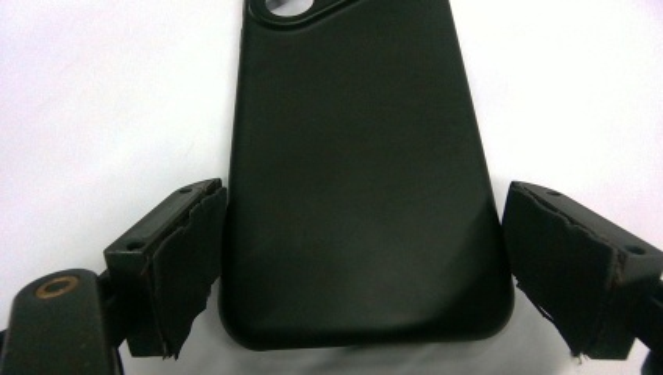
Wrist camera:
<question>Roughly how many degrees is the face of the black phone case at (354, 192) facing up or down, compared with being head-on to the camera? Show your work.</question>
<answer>Normal (right, down, forward): x=-0.03, y=-0.34, z=-0.94
Result: 19° up</answer>
